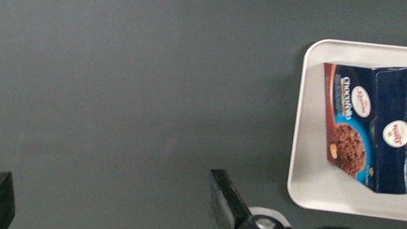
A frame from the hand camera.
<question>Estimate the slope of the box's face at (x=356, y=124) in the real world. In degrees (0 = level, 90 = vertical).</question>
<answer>89°.</answer>
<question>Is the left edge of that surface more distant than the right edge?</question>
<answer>Yes.</answer>
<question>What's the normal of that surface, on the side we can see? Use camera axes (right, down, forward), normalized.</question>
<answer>x=-0.99, y=0.04, z=-0.13</answer>
